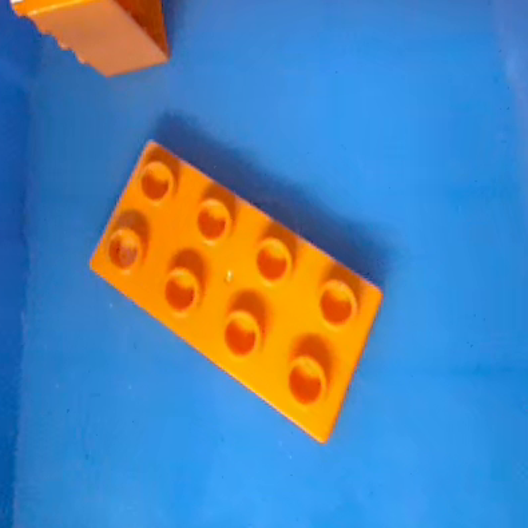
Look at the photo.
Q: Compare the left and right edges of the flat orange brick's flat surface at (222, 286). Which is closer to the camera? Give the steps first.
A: Normal (right, down, forward): (-0.12, -0.02, -0.99)
Result: The right edge
